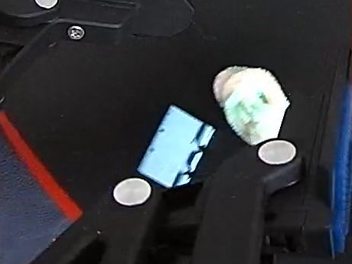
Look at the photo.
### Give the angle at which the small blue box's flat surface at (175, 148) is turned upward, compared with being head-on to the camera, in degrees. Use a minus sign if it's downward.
-2

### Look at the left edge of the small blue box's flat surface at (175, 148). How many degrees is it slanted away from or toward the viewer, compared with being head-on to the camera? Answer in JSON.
{"direction": "toward", "degrees": 5}

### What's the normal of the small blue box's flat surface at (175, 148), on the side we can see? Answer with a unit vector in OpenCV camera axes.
x=0.09, y=0.00, z=-1.00

